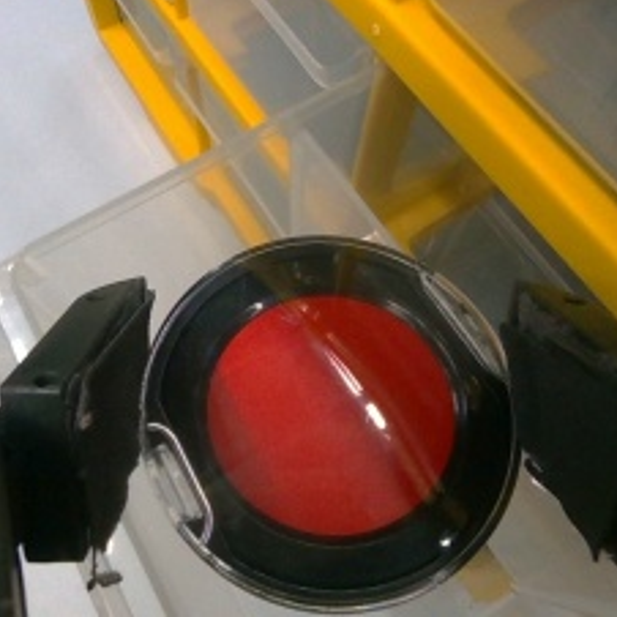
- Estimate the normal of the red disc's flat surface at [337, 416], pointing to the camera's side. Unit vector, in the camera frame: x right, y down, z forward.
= [0.04, -0.45, -0.89]
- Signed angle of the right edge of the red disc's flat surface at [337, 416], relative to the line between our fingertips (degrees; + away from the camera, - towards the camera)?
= -2
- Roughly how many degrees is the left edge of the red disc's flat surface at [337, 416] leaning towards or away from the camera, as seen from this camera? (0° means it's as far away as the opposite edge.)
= 5° towards.
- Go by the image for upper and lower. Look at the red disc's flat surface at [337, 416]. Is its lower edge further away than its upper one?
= No.
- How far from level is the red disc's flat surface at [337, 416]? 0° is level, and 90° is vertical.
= 5°.
